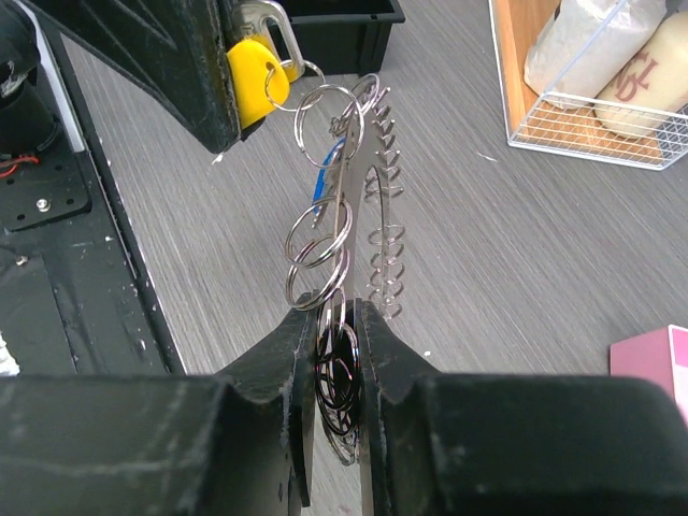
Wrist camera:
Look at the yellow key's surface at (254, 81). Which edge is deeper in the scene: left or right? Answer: Left
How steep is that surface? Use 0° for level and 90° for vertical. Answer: 77 degrees
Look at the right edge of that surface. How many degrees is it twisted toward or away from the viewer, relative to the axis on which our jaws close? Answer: 25 degrees toward
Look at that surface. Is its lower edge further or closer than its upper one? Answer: Further
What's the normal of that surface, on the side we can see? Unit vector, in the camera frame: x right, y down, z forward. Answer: x=-0.42, y=0.67, z=-0.61
